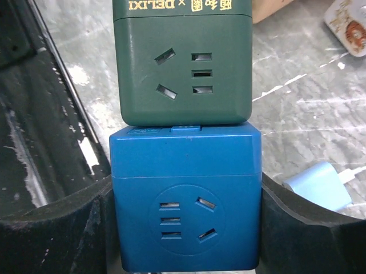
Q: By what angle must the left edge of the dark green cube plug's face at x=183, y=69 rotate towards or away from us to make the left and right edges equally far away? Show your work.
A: Normal (right, down, forward): (-0.06, 0.13, -0.99)
Result: turn it 4 degrees towards us
